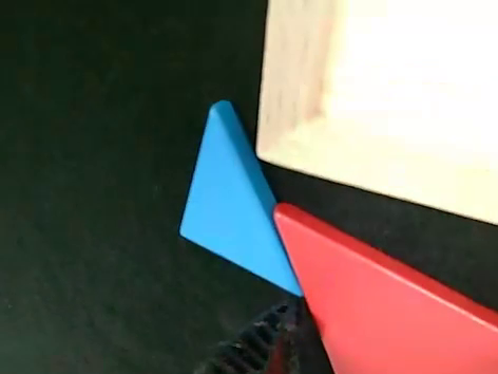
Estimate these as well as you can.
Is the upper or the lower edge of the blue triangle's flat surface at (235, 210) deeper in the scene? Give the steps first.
Normal (right, down, forward): x=-0.47, y=0.40, z=-0.79
Result: lower
